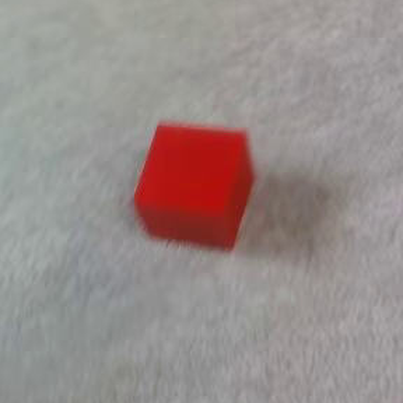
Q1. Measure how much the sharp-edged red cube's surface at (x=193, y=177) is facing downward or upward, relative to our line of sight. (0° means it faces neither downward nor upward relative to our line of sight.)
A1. 27 deg up

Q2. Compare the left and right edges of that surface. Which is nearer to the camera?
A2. right

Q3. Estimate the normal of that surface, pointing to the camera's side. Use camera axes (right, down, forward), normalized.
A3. (-0.19, -0.41, -0.89)

